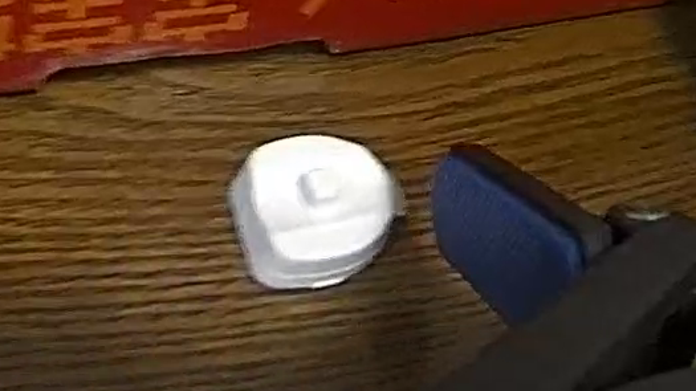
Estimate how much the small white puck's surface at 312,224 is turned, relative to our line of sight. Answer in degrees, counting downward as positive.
-31
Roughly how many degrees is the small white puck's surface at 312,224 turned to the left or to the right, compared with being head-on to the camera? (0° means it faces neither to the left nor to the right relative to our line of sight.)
7° right
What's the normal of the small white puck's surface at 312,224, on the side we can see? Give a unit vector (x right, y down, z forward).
(0.12, -0.54, -0.83)
